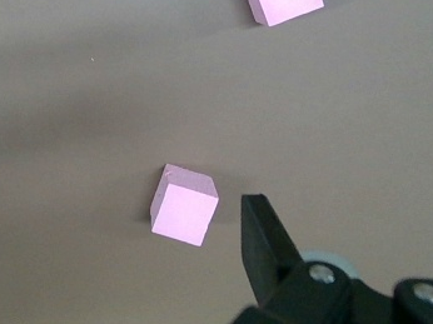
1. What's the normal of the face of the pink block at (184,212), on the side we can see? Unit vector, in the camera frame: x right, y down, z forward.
[0.14, 0.37, -0.92]
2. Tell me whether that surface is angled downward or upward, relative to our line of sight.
down
